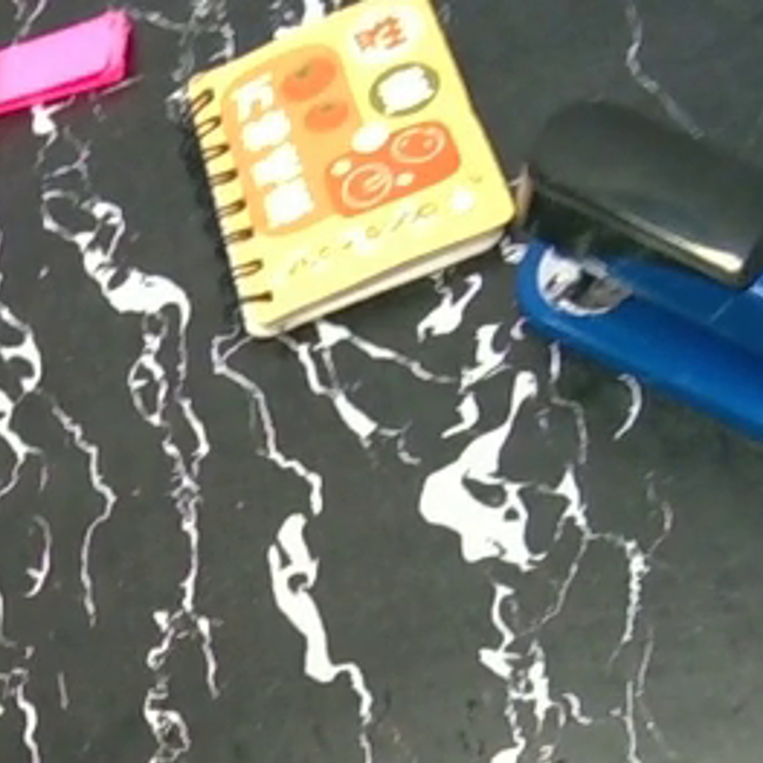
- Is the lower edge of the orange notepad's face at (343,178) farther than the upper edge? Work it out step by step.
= Normal (right, down, forward): x=-0.19, y=-0.52, z=-0.84
Result: no
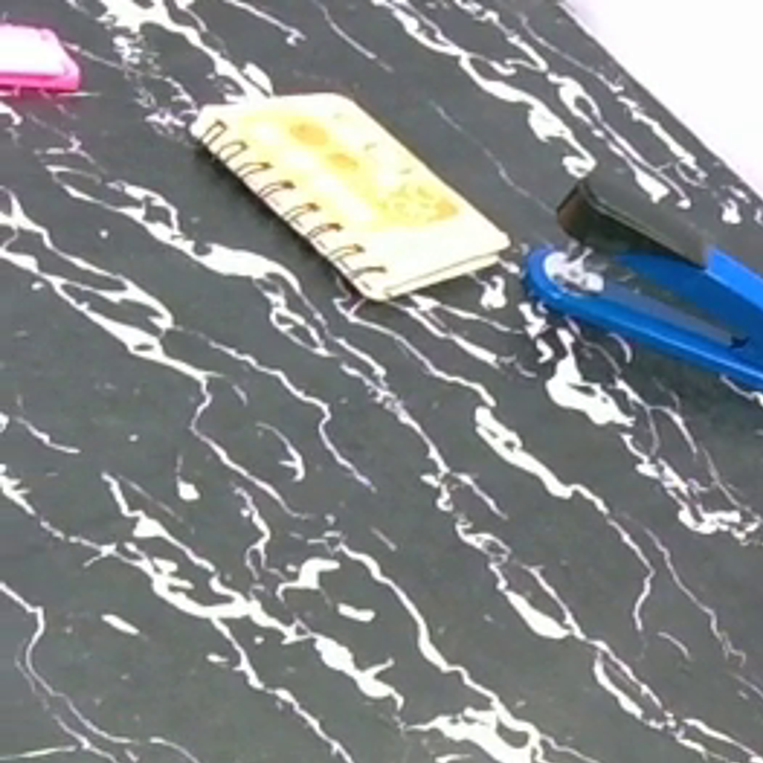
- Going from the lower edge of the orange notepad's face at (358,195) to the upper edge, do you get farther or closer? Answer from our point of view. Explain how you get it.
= Normal (right, down, forward): x=0.25, y=-0.70, z=-0.67
Result: farther
